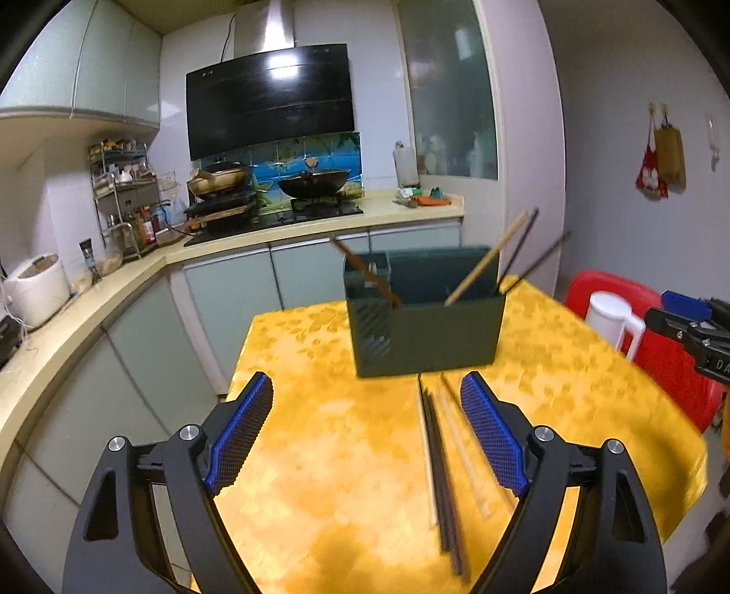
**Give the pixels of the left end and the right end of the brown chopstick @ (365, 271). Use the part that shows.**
(330, 236) and (400, 306)

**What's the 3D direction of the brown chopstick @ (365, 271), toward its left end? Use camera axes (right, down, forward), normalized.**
[-0.60, -0.54, -0.59]

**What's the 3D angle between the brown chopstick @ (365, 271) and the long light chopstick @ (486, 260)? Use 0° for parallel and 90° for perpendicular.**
67 degrees.

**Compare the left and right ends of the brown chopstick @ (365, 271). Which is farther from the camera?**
The right end.

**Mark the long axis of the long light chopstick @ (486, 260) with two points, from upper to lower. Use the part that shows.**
(526, 212) and (445, 306)

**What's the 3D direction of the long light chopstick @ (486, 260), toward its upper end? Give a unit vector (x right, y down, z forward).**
[0.49, -0.69, -0.54]

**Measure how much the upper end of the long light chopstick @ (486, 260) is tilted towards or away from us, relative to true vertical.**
Away from us by 5 degrees.

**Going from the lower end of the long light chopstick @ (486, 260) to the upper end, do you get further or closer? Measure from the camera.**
Closer.

